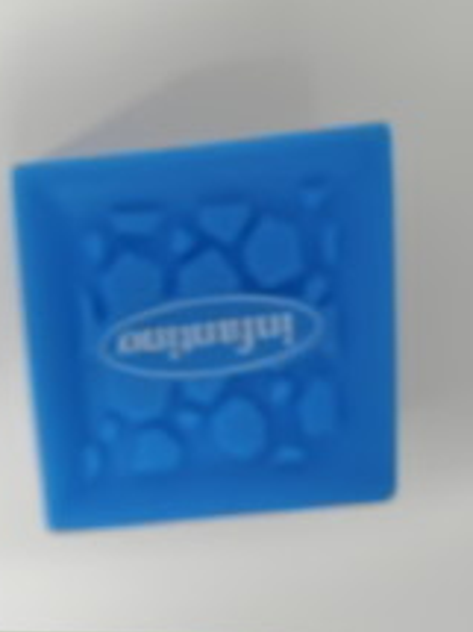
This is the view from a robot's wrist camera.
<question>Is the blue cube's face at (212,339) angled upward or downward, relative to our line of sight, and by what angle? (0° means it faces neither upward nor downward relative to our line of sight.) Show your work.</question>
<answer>Normal (right, down, forward): [0.11, 0.07, -0.99]
Result: 5 degrees down</answer>
